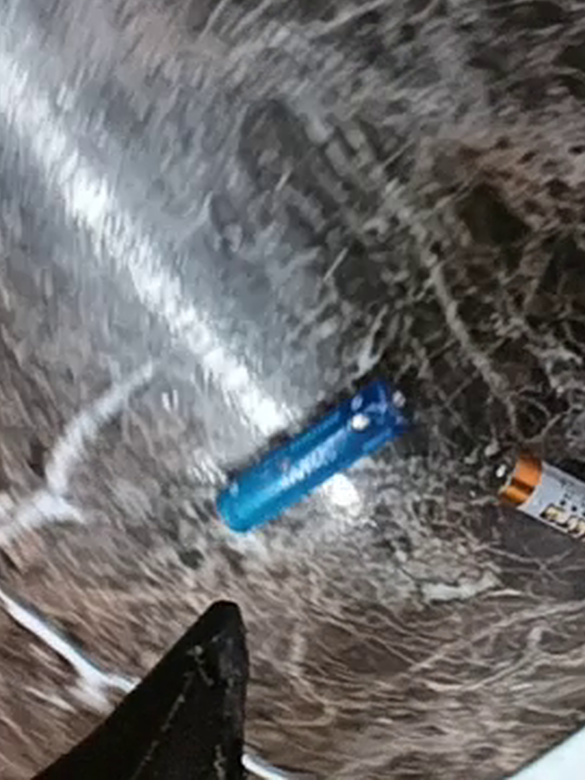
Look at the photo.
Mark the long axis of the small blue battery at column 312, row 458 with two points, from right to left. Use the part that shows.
column 401, row 397 and column 222, row 518

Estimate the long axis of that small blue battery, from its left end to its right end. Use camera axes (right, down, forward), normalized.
[0.73, -0.54, -0.43]

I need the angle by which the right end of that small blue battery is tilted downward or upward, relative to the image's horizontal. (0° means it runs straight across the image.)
34 degrees upward

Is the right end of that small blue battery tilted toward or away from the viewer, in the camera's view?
toward the viewer

